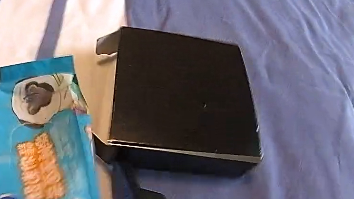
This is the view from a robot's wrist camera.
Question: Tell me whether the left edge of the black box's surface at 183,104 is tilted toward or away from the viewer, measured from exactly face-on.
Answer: toward

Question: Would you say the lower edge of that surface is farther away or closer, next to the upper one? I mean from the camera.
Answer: closer

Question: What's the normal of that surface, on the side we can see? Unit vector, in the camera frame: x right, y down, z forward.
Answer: (0.27, -0.59, -0.76)

